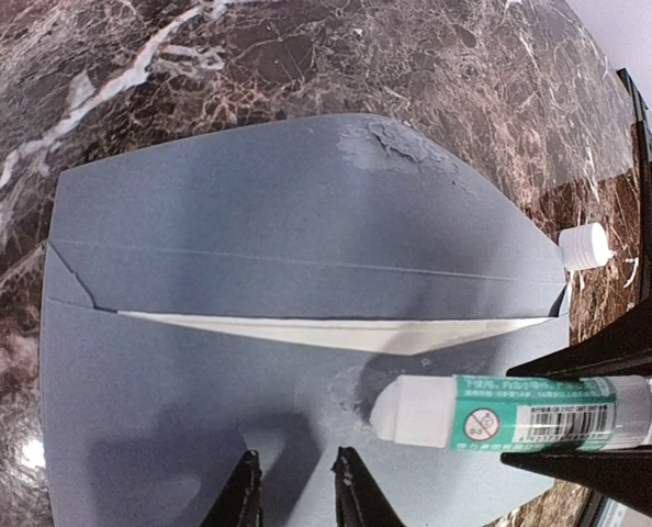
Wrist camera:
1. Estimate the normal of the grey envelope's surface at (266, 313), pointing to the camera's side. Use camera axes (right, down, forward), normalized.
[0.44, -0.14, -0.89]
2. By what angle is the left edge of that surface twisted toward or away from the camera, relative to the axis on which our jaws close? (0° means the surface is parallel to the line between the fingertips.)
22° toward the camera
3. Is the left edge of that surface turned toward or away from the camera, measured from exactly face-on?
toward the camera
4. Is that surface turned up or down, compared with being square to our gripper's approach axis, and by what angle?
32° up
